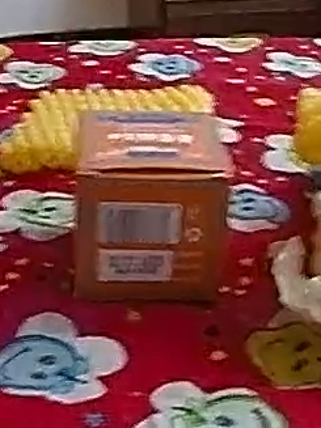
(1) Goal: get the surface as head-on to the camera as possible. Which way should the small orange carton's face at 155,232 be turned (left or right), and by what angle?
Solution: Turn it left by 2 degrees.
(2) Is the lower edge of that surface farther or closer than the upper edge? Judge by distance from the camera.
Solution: Farther.
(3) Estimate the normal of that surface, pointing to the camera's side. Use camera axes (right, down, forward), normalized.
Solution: x=0.04, y=0.46, z=-0.89
